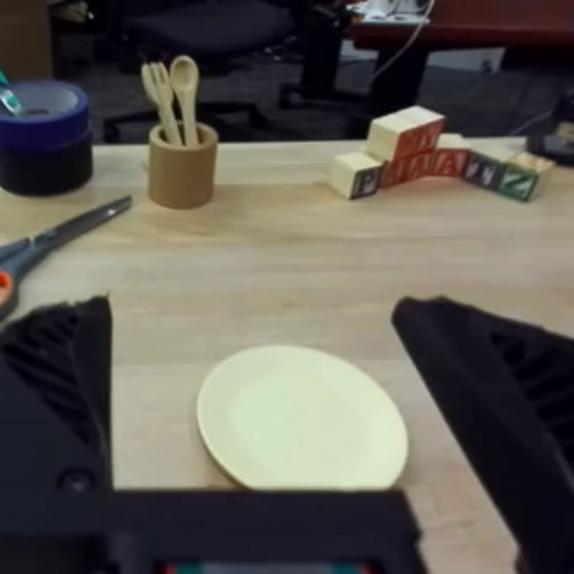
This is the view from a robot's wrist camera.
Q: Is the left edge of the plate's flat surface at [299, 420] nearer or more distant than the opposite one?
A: Nearer
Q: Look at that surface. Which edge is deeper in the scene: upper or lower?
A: Upper
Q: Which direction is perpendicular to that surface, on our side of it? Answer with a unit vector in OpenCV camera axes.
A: (0.14, -0.80, -0.59)
